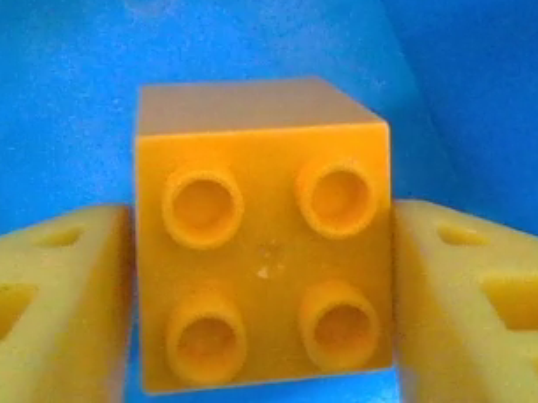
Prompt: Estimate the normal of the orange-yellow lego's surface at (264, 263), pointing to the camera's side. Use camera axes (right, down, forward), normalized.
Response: (0.13, 0.31, -0.94)

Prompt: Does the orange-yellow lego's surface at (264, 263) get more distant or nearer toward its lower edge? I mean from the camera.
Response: more distant

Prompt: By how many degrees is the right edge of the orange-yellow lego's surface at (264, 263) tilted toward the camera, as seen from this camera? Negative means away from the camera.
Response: -7

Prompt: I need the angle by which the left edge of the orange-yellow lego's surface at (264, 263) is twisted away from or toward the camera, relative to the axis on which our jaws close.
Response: 6 degrees toward

